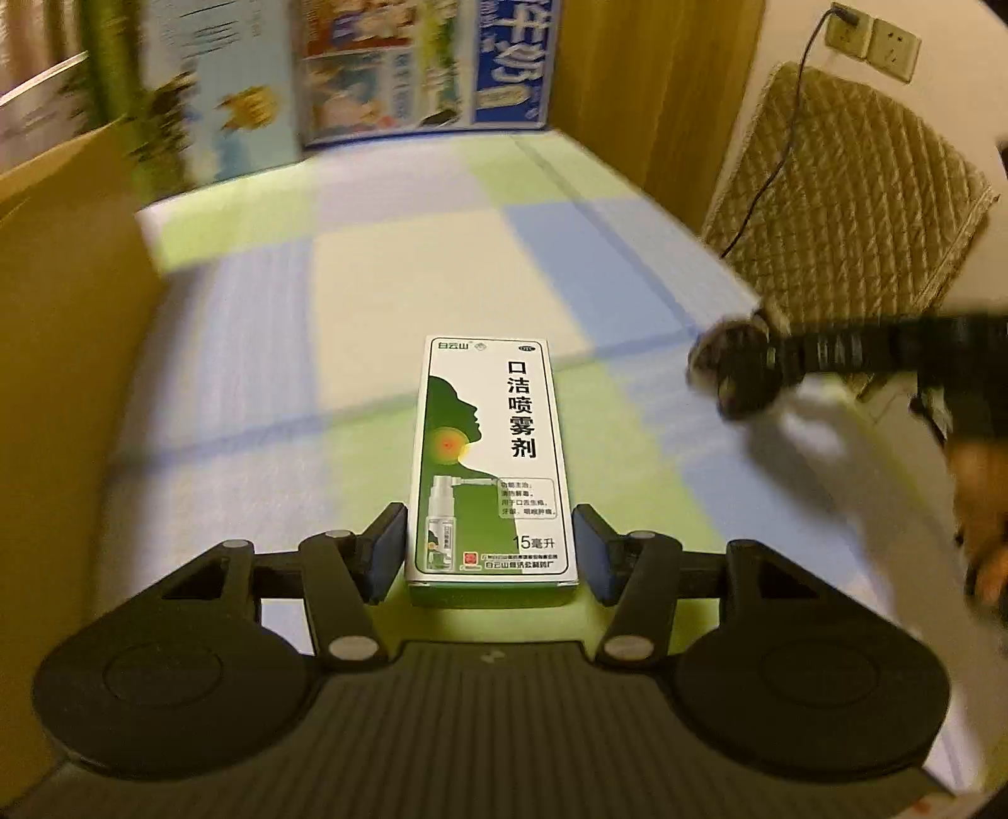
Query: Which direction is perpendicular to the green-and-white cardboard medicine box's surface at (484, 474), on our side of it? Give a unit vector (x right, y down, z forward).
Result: [0.12, -0.64, -0.76]
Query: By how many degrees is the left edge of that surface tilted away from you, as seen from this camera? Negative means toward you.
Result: -6
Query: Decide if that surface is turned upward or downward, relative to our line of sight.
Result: Up
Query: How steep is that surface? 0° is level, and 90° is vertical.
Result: 2 degrees
